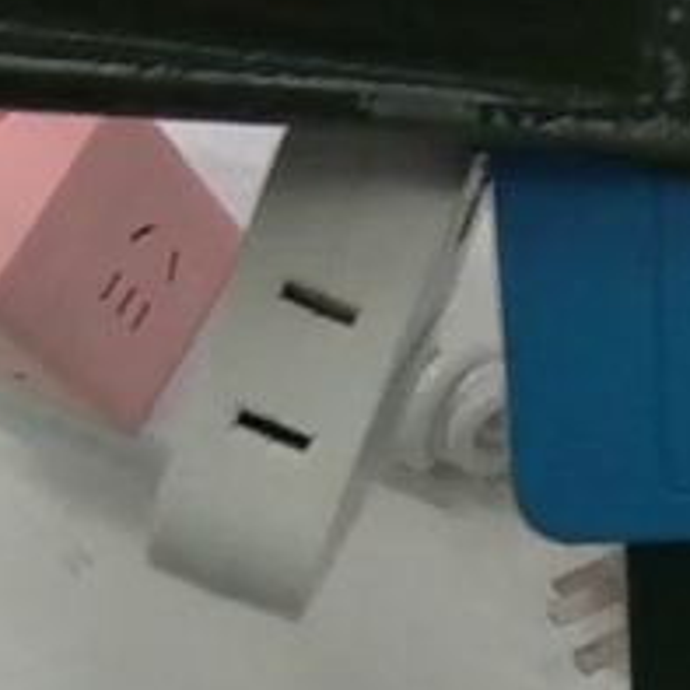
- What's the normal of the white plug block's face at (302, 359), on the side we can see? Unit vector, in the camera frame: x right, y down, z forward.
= x=-0.29, y=0.15, z=-0.94
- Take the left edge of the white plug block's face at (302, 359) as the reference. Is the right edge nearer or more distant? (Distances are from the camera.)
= Nearer
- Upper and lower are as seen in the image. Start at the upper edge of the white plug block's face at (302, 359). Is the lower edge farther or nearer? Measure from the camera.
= Farther
